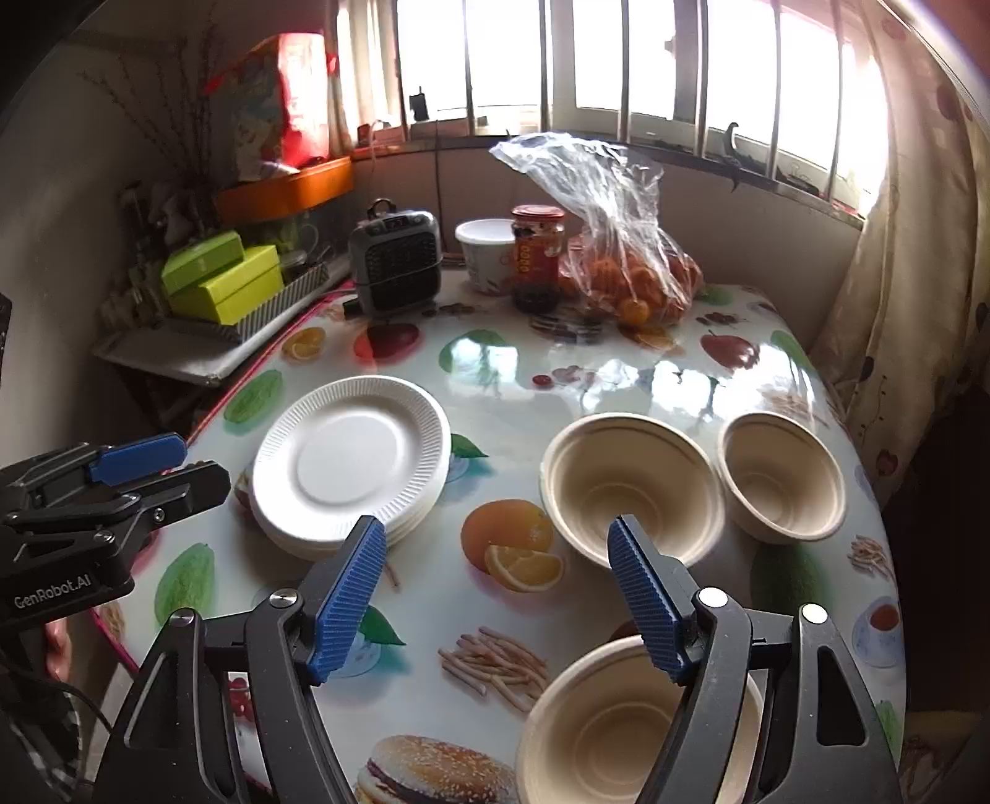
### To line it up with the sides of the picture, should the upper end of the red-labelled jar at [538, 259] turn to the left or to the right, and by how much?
turn it 3 degrees left

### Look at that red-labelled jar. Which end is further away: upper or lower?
lower

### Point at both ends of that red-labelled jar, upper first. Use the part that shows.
[541, 204] and [534, 314]

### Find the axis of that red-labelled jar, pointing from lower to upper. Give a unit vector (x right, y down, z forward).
[0.00, -0.74, -0.67]

